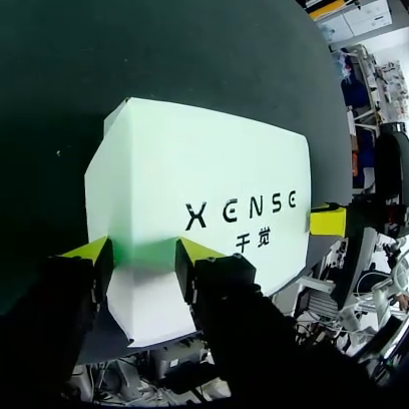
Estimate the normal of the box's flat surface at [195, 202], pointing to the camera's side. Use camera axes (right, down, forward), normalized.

[0.60, 0.11, -0.79]

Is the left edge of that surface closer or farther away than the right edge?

closer

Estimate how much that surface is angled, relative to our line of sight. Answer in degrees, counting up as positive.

-8

